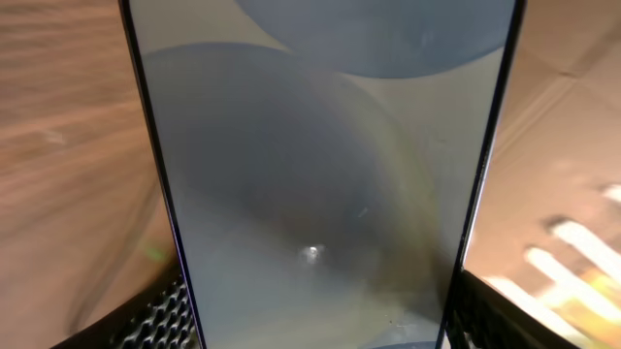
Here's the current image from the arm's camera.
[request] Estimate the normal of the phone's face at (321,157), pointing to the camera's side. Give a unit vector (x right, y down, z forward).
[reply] (-0.02, 0.39, -0.92)
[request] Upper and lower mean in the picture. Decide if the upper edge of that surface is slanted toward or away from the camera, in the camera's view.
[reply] Toward.
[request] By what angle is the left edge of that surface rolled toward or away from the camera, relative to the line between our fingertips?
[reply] 1° away.
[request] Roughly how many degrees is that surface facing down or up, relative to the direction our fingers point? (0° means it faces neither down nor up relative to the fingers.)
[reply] 3° up.
